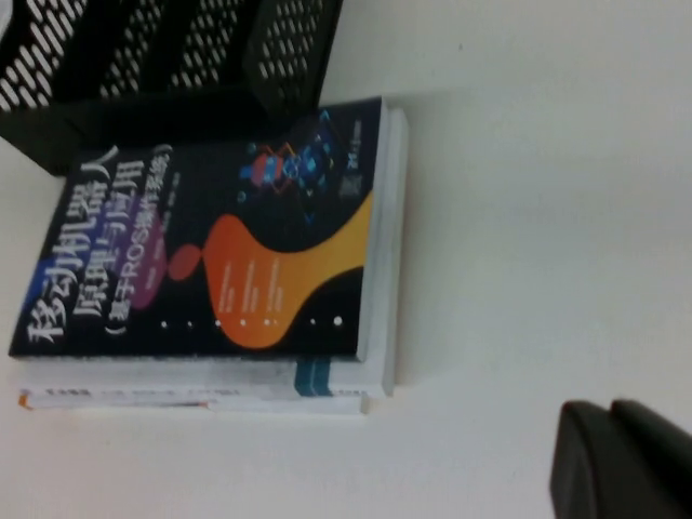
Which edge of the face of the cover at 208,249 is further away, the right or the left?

Left

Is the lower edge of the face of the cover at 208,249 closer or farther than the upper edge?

Closer

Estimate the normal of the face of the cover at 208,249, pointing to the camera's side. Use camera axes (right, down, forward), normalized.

(-0.33, -0.44, -0.83)

